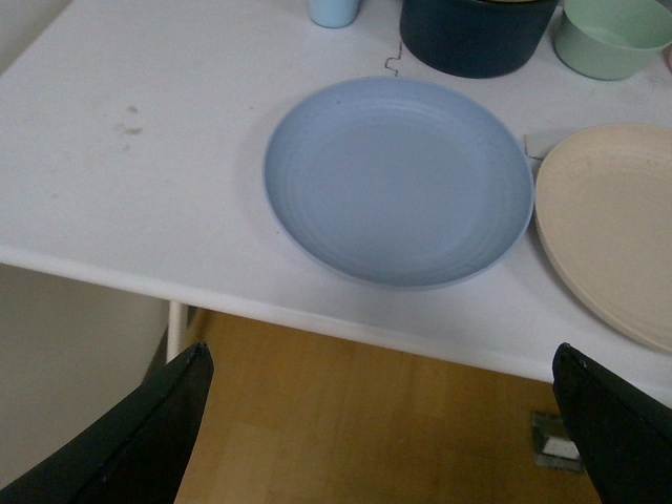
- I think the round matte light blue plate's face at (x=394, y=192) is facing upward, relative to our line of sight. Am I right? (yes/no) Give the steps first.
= Normal (right, down, forward): (0.04, -0.50, -0.86)
Result: Yes
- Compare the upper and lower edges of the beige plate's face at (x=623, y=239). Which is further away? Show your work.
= Normal (right, down, forward): (0.03, -0.51, -0.86)
Result: Upper
